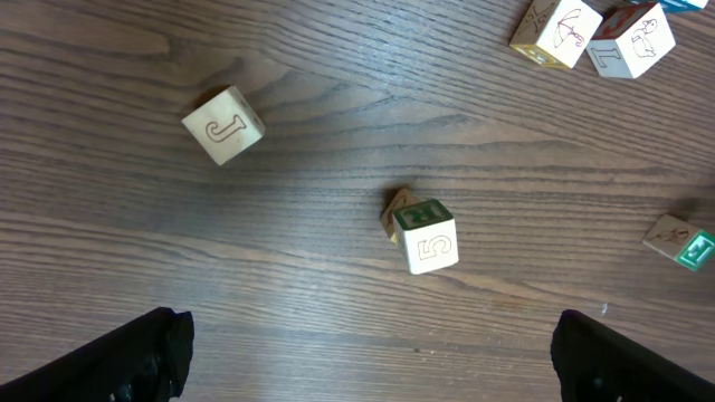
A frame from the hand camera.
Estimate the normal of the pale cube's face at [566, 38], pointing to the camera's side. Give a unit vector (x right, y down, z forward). (0.14, 0.40, -0.90)
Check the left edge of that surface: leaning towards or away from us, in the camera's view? towards us
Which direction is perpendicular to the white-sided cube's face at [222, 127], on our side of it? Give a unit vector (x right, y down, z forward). (0.16, 0.37, -0.91)
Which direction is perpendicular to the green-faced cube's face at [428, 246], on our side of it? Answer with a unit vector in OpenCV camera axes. (0.15, 0.36, -0.92)
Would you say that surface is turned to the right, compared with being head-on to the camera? yes
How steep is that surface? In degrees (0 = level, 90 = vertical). 2 degrees
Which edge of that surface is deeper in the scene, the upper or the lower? the lower edge
